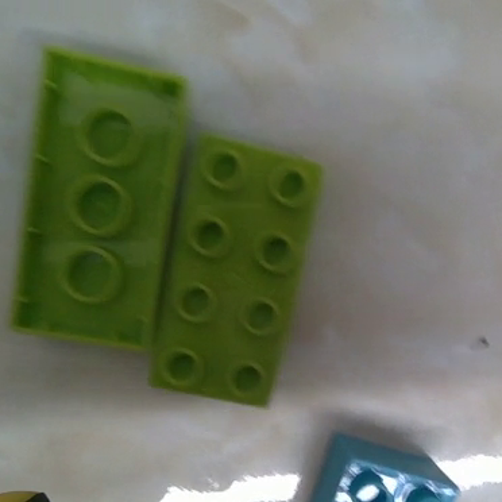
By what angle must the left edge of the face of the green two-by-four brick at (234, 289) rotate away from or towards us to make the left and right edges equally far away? turn it 3 degrees away from us
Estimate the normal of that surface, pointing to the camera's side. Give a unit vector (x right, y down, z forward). [0.08, -0.03, -1.00]
